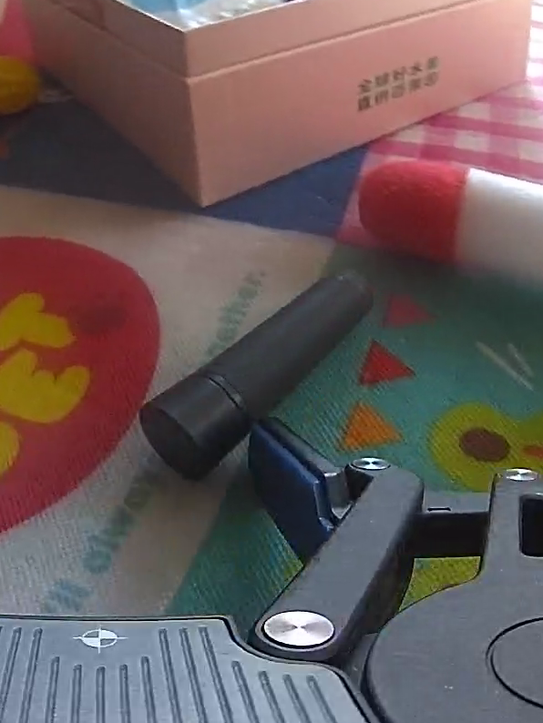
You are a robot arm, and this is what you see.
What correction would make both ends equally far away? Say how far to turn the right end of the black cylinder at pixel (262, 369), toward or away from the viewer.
turn it toward the viewer by 41 degrees
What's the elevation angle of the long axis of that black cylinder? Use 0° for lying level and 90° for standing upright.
8 degrees
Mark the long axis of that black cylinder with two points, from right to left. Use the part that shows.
(361, 276) and (160, 457)
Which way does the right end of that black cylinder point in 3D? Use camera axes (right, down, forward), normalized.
[0.57, -0.51, 0.64]
